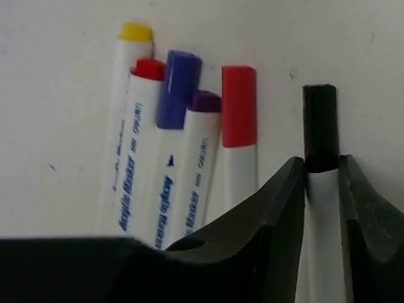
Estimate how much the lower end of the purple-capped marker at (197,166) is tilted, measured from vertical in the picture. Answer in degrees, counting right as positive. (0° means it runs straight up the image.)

-9

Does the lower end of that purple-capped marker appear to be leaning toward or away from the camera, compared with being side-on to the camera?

Away from the camera.

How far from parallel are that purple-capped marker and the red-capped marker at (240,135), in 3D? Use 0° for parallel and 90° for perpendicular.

11°.

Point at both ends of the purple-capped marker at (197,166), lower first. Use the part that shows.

(184,246) and (210,91)

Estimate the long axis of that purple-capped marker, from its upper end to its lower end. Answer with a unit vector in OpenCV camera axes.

(-0.14, 0.92, 0.37)

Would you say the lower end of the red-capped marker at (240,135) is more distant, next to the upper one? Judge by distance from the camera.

Yep.

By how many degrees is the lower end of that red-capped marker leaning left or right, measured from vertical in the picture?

0°.

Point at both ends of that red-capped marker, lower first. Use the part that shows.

(240,207) and (240,65)

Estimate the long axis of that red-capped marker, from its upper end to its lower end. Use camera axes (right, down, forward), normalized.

(0.03, 0.95, 0.31)

